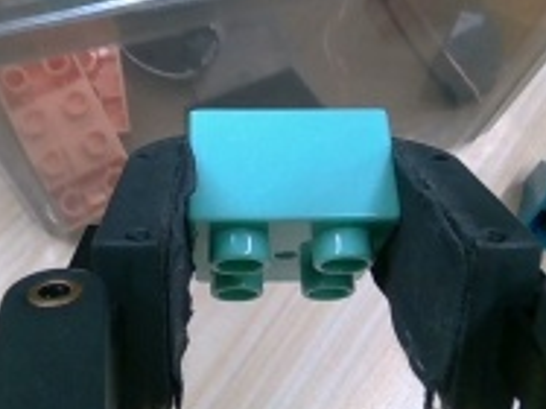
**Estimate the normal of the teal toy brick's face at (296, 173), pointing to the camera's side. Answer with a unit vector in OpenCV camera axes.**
(0.08, -0.43, -0.90)

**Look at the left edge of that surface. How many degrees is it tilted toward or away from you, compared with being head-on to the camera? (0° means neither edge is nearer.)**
7° toward me

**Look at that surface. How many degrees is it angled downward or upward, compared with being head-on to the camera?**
29° upward

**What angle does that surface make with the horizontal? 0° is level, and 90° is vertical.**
4°

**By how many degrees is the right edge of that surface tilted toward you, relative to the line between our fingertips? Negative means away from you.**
-2

